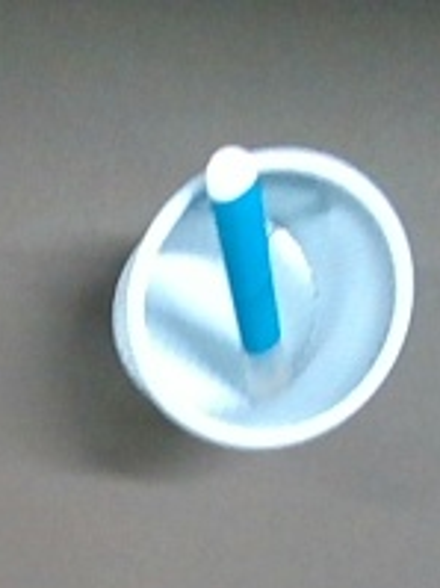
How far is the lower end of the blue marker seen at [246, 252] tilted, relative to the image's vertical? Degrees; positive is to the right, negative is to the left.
11
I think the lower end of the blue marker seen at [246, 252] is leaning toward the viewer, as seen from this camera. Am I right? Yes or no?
no
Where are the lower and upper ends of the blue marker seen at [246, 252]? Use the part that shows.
[265, 352] and [227, 146]
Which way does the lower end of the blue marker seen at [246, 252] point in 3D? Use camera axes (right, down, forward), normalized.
x=0.16, y=0.57, z=0.81
